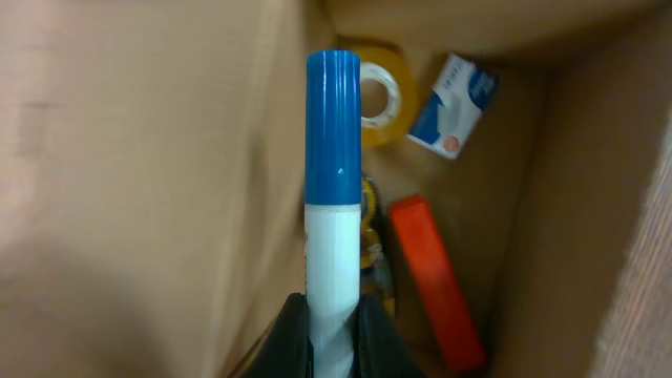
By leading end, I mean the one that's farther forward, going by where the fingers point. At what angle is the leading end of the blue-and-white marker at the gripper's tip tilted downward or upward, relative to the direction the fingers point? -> 63° up
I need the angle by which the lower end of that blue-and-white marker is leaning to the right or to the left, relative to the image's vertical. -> 1° left
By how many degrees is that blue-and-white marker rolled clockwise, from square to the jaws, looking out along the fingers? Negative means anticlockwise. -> 0
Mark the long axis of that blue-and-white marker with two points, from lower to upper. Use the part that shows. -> (x=330, y=377) and (x=334, y=51)
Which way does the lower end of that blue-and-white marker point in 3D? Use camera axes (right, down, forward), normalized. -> [-0.01, 1.00, -0.02]
